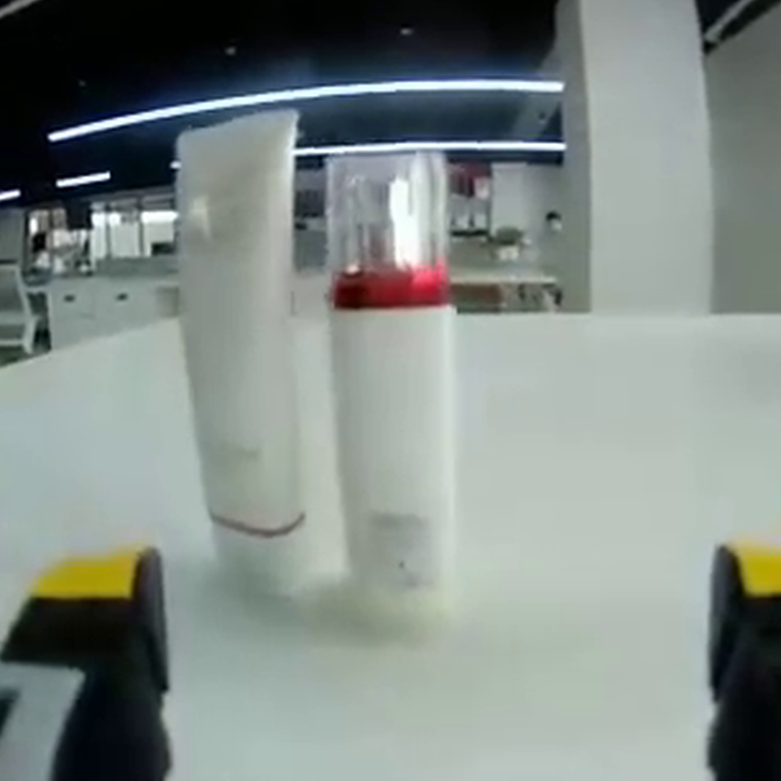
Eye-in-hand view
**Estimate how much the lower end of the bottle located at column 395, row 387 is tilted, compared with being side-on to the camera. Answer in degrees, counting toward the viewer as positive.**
-13

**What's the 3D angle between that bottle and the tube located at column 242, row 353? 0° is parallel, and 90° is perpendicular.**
4°

